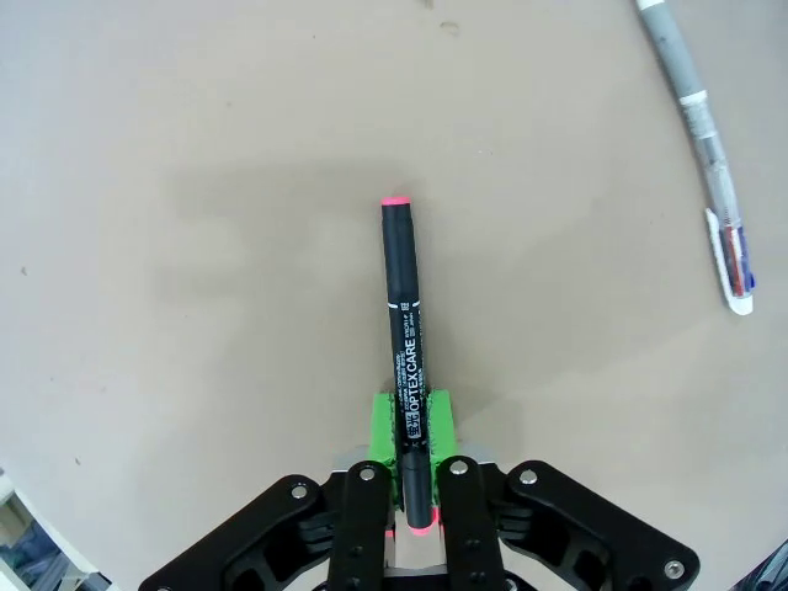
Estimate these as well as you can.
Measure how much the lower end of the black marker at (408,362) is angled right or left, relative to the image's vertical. 5° right.
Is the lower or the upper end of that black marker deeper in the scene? Lower.
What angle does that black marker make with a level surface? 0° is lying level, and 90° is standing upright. 10°.
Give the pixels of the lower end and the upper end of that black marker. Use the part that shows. (421,528) and (394,197)
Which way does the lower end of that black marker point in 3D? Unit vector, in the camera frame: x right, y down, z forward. [0.08, 0.99, 0.08]
